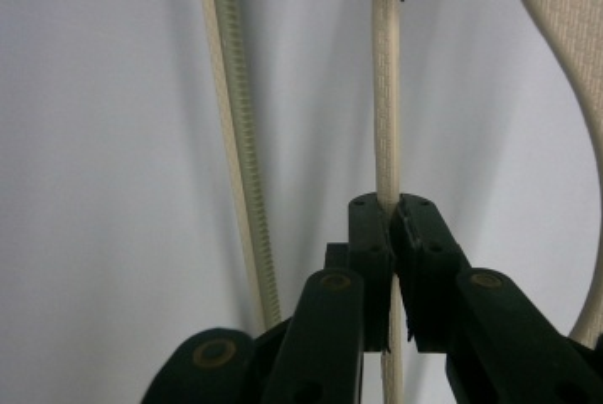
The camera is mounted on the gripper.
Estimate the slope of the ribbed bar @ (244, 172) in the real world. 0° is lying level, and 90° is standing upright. 0 degrees
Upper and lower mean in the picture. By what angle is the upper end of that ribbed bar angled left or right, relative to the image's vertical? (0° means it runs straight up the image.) 9 degrees left
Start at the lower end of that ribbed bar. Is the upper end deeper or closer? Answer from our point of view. Closer
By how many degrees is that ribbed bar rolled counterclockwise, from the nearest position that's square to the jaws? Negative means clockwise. 5
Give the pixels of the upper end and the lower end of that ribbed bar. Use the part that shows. (218, 0) and (269, 328)
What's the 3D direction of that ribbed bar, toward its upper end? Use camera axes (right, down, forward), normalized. (-0.12, -0.97, -0.22)
